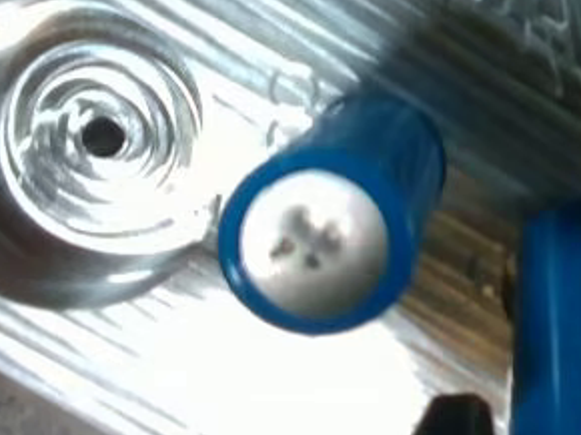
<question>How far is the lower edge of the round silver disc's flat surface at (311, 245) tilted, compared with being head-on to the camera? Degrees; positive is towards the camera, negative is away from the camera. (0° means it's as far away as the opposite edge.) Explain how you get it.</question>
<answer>Normal (right, down, forward): x=-0.16, y=0.18, z=-0.97
Result: -12</answer>
